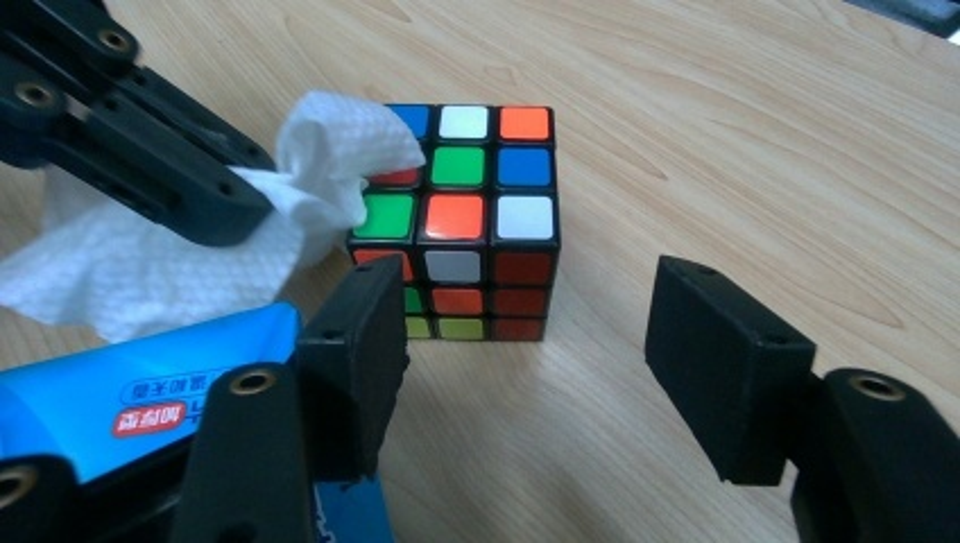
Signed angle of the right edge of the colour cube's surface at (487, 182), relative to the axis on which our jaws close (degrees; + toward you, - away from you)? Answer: 2
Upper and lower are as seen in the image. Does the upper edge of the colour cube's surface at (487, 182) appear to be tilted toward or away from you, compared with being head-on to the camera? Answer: away
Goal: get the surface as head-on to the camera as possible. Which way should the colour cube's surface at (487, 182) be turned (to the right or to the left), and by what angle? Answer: turn it right by 1 degree
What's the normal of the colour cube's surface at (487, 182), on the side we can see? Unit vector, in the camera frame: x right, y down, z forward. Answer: (-0.03, -0.55, -0.84)
